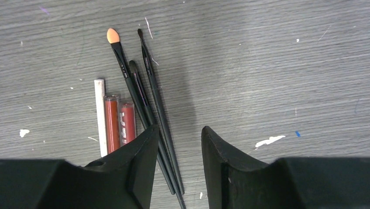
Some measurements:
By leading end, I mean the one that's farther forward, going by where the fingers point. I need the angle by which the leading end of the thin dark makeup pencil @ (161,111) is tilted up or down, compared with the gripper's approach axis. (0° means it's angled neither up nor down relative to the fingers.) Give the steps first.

Ends: upper (139,29); lower (183,194)
Axis, lower to upper (right, down, forward): (-0.21, -0.94, -0.26)
Fingers: (-0.01, -0.76, 0.65)
Result: up by 56 deg

